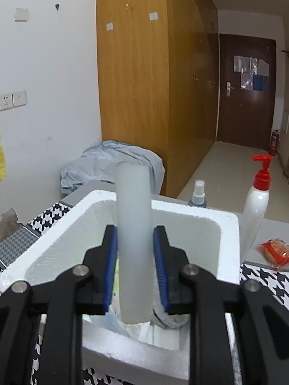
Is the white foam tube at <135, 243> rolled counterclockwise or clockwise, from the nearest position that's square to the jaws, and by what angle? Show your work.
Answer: Ends: upper <132, 161>; lower <138, 323>
Axis, lower to upper (right, down, forward): x=-0.05, y=-0.98, z=0.20
Fingers: x=-0.05, y=-0.32, z=0.95
Result: 3 deg CCW.
